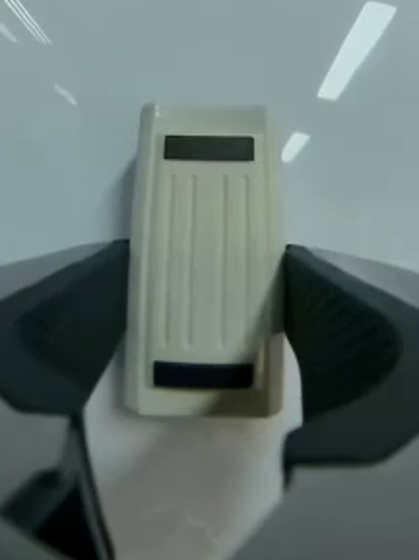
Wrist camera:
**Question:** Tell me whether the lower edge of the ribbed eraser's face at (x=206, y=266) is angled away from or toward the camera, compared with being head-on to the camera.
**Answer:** Away from the camera

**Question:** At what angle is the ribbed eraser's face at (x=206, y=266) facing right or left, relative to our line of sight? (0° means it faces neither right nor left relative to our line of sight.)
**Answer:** 0°

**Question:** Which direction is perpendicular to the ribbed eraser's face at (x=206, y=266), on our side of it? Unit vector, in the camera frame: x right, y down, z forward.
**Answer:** (0.02, 0.25, -0.97)

